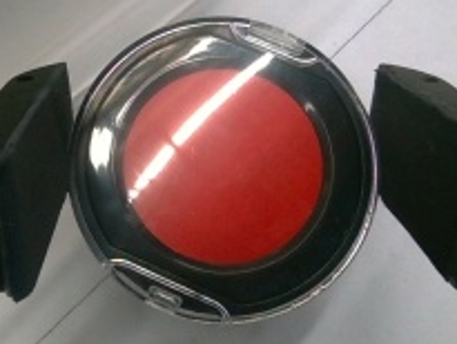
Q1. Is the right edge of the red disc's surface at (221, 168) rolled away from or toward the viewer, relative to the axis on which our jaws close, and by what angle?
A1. Toward by 1 degree.

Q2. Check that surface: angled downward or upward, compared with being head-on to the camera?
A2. Up.

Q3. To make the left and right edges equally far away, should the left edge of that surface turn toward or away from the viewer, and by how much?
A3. Turn it away from the viewer by 3 degrees.

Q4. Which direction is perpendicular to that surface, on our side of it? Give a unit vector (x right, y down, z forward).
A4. (0.06, -0.18, -0.98)

